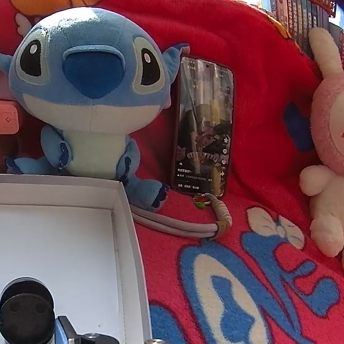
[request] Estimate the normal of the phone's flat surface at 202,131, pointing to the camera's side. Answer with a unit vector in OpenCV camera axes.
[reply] [0.32, 0.15, -0.93]
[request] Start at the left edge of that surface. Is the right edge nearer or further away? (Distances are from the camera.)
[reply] Further away.
